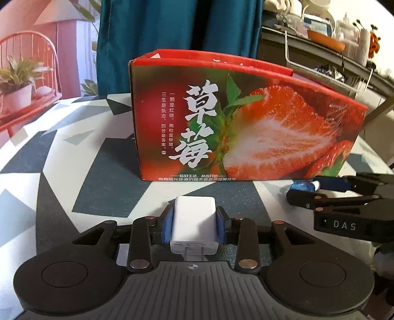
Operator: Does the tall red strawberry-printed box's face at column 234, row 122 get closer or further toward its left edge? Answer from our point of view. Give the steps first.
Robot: Normal (right, down, forward): x=0.10, y=0.59, z=-0.80
Result: closer
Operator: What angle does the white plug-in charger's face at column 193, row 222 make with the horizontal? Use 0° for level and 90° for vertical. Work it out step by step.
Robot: Normal (right, down, forward): x=0.06, y=-0.78, z=-0.62
Up: x=0.10, y=-0.80, z=-0.59
Result: 3 deg
